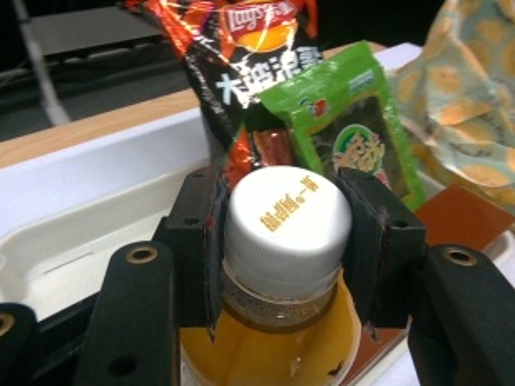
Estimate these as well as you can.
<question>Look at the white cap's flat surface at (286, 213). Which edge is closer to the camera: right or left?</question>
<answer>Left</answer>
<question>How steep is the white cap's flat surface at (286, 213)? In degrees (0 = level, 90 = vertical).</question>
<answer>5 degrees</answer>
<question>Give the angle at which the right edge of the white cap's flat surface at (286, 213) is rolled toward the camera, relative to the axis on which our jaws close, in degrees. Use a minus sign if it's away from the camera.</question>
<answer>-6</answer>
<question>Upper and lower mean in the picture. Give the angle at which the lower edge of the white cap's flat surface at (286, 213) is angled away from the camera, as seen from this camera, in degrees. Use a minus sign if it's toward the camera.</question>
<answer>-42</answer>
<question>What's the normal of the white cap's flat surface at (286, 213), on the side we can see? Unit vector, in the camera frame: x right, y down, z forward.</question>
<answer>x=0.13, y=-0.70, z=-0.70</answer>
